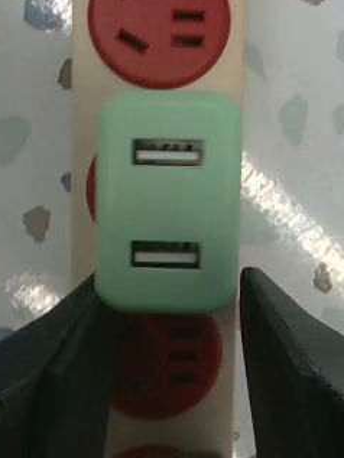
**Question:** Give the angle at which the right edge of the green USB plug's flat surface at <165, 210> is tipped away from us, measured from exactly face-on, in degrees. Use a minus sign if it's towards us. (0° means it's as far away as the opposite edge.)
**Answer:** -4

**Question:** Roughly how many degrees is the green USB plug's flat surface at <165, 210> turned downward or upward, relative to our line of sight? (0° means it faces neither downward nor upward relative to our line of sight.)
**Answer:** Downward by 7 degrees

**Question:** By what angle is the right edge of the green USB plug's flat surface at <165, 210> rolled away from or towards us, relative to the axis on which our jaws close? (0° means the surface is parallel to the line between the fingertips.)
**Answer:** Towards us by 2 degrees

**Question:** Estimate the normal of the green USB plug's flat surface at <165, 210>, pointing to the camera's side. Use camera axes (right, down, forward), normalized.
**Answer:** x=-0.06, y=0.16, z=-0.99

